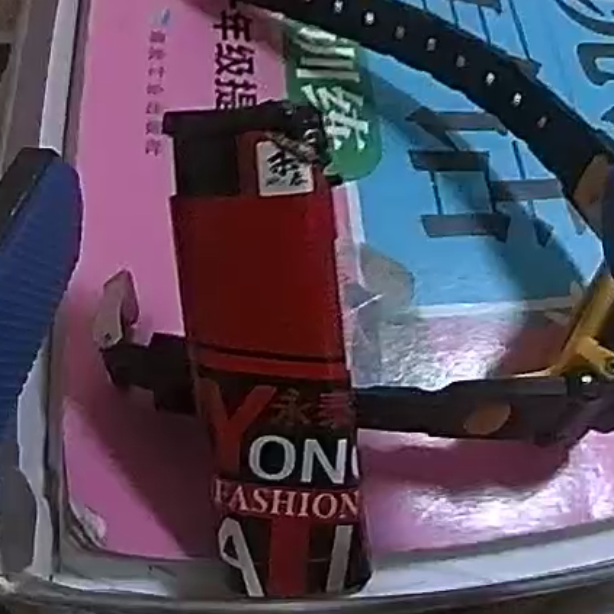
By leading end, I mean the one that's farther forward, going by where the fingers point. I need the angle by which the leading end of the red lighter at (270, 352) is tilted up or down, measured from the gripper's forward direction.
up by 65 degrees
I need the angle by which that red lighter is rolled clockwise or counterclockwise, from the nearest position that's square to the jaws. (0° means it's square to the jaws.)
counterclockwise by 6 degrees
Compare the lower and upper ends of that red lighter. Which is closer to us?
the upper end
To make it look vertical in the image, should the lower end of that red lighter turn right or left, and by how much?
turn it left by 6 degrees
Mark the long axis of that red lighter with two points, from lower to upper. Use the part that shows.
(300, 596) and (246, 104)
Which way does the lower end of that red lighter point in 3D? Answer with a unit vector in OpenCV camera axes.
[0.09, 0.97, 0.24]
